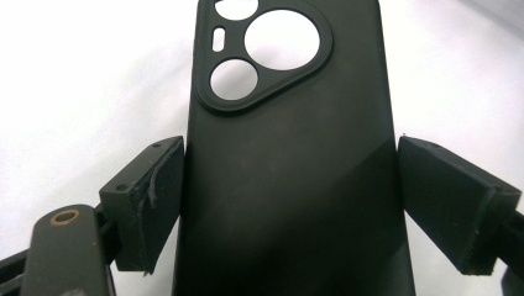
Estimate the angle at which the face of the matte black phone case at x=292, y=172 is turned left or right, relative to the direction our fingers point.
4 deg left
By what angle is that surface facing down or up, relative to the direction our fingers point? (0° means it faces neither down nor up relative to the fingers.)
31 deg up
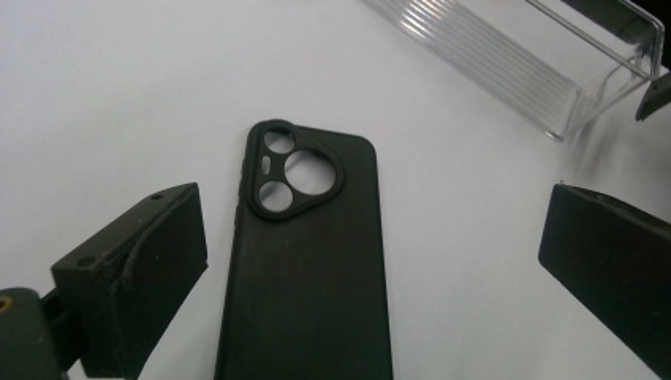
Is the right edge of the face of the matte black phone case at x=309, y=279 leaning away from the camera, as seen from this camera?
yes
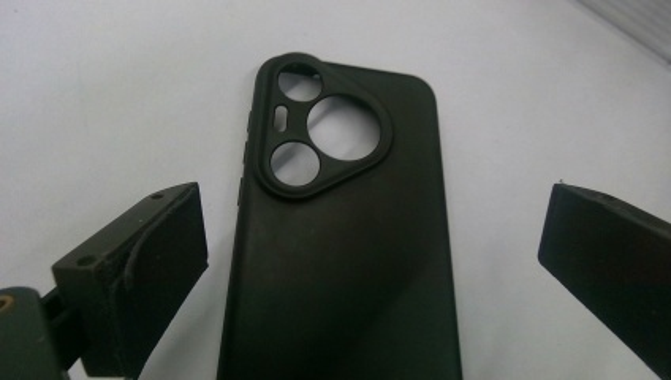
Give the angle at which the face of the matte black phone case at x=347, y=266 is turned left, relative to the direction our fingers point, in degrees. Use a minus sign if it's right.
-13
